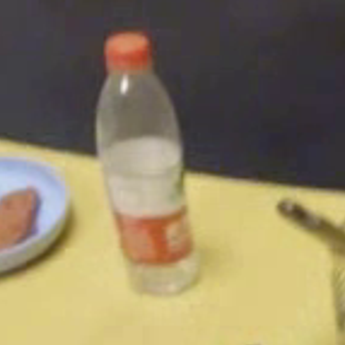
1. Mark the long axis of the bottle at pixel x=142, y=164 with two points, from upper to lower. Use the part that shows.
x=124, y=32 and x=168, y=294
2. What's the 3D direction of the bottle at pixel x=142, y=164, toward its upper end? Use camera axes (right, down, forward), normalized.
[-0.11, -0.92, -0.38]
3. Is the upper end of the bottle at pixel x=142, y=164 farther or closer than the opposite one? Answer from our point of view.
Closer.
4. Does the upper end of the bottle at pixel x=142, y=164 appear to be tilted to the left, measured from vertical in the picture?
Yes.
